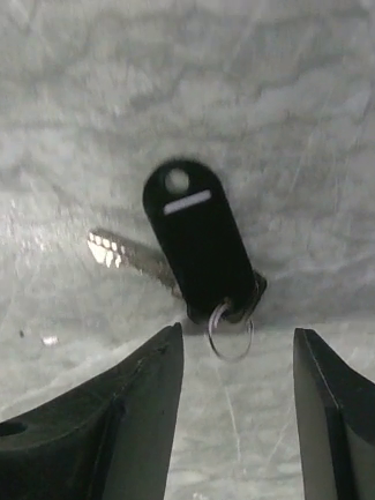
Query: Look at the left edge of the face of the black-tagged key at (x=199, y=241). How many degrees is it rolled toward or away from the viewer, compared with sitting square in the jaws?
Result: toward by 7°
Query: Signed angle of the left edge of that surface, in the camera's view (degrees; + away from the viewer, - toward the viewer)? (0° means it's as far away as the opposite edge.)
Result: 0
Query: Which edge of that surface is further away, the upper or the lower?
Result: lower
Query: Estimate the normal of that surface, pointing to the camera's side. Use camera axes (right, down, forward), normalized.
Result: [-0.02, 0.40, -0.91]
